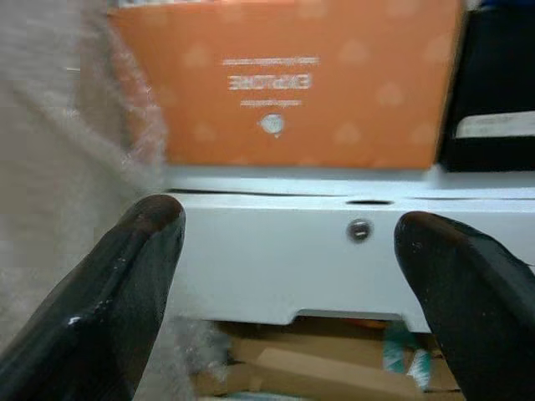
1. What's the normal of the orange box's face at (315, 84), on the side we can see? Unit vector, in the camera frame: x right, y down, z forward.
x=-0.16, y=0.44, z=-0.88
